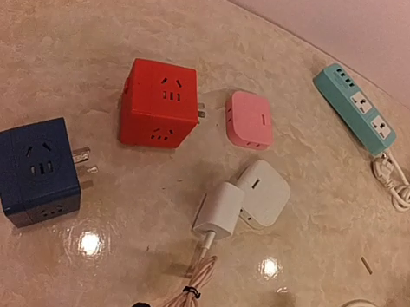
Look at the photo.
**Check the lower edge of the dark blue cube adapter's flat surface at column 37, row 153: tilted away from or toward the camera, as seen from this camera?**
toward

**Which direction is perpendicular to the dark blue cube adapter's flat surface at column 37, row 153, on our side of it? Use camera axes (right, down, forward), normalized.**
(0.41, -0.36, -0.84)

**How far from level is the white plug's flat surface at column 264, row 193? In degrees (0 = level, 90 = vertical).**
1°

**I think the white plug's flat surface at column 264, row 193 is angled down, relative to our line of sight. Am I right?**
no

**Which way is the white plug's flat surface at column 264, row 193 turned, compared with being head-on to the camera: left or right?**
right

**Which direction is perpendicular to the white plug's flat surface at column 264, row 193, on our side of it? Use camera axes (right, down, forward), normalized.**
(0.39, -0.38, -0.84)

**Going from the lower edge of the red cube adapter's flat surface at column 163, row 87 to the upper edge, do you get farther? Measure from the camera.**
yes

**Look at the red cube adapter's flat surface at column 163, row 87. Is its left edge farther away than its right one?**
no

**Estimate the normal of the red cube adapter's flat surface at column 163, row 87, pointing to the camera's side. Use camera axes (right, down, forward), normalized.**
(0.40, -0.36, -0.84)

